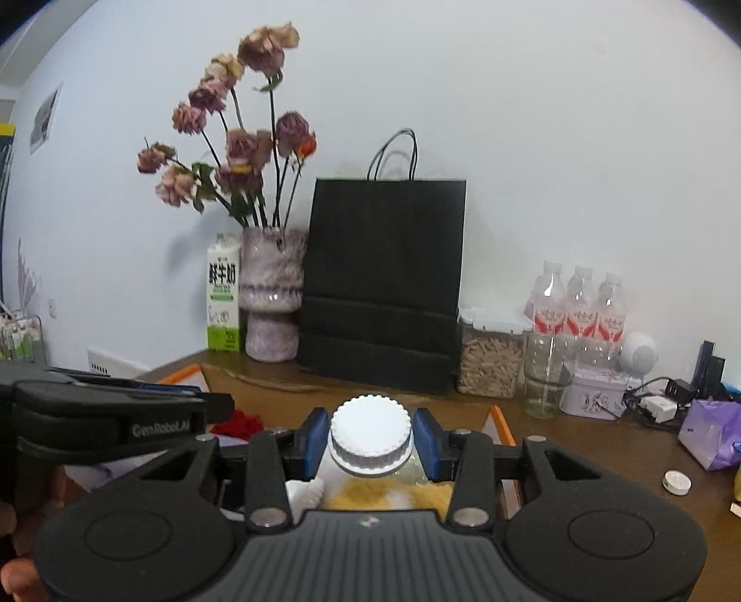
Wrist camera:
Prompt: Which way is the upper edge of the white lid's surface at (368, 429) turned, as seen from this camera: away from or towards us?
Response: away

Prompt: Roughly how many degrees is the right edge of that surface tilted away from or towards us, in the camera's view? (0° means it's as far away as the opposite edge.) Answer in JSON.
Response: {"direction": "away", "degrees": 1}

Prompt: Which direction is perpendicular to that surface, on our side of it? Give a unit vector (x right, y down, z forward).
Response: [0.02, -0.86, -0.51]

